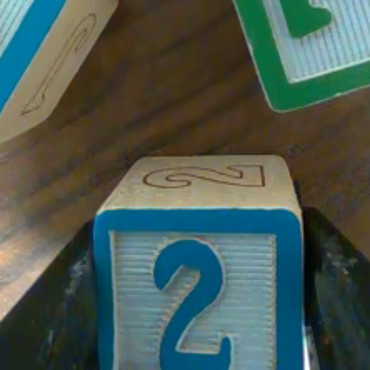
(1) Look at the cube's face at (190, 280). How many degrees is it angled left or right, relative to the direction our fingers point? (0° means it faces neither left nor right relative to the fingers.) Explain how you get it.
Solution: Normal (right, down, forward): (-0.09, 0.27, -0.96)
Fingers: (0.02, -0.60, 0.80)
Result: Left by 5°.
